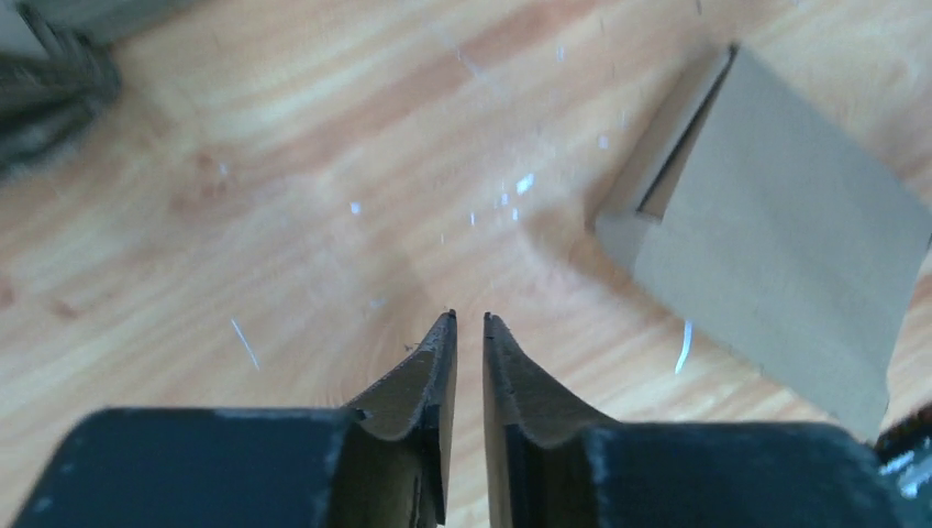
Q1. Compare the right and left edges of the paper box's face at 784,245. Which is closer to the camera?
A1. Left

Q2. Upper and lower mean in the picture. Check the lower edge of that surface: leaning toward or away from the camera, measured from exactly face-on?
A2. Toward

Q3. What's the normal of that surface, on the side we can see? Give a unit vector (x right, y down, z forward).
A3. (0.29, -0.12, -0.95)

